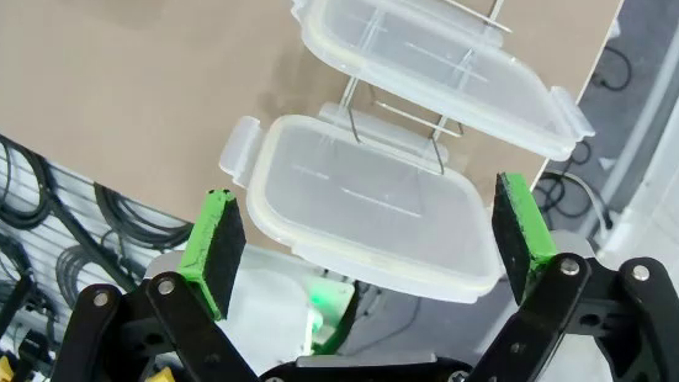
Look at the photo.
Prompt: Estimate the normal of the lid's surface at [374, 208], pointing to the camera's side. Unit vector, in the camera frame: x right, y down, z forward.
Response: x=0.36, y=-0.72, z=-0.60

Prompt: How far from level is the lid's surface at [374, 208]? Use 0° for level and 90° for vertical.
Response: 77 deg.

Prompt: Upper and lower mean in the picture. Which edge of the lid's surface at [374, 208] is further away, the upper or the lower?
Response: Upper.

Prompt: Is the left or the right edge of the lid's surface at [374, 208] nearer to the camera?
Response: Left.

